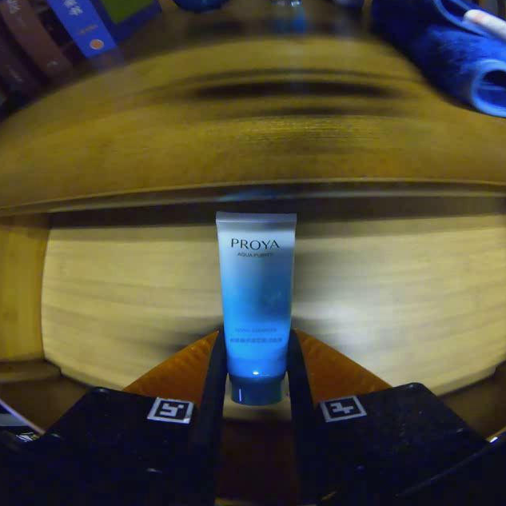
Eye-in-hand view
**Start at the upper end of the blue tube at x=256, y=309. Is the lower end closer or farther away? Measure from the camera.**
Farther away.

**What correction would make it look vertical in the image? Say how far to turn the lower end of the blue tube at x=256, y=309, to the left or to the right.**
Turn it left by 1 degree.

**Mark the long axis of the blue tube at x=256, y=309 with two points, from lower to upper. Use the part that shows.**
x=258, y=404 and x=255, y=211

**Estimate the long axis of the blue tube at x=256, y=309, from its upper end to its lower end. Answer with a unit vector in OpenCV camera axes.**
x=0.01, y=0.98, z=0.20

